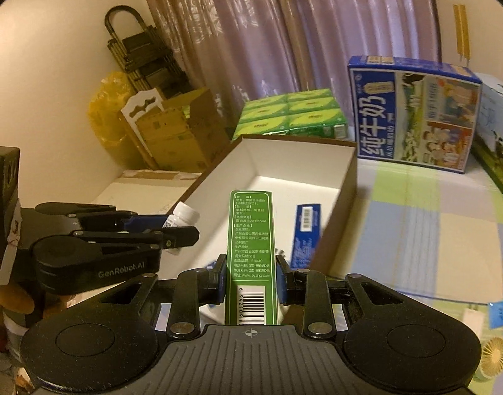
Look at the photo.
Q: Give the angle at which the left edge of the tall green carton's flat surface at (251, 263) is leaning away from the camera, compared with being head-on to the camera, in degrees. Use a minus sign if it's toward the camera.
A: -1
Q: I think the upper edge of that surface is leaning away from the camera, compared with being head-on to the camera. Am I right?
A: Yes
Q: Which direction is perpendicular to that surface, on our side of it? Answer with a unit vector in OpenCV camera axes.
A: (0.02, -0.59, -0.81)
